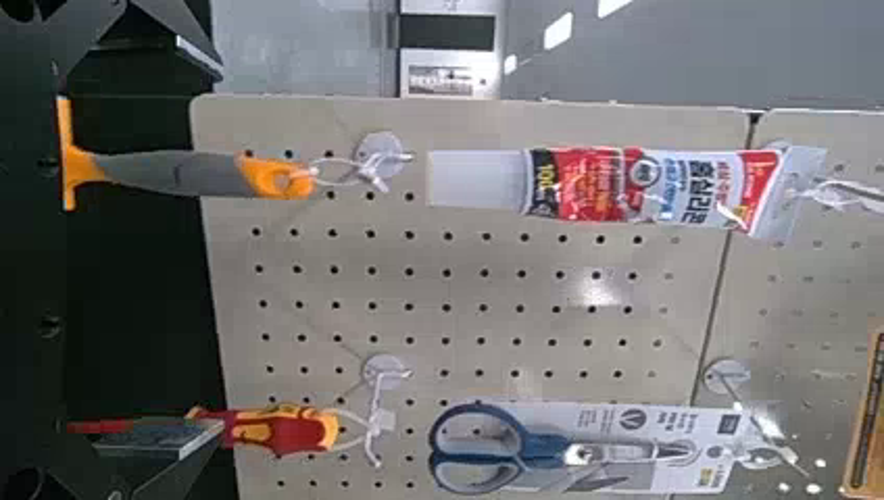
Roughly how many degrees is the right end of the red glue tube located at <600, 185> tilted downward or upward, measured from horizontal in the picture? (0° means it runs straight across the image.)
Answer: downward by 2 degrees
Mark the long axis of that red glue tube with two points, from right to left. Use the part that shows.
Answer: <817, 194> and <428, 178>
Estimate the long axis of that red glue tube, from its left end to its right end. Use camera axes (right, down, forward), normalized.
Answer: x=1.00, y=0.03, z=0.03
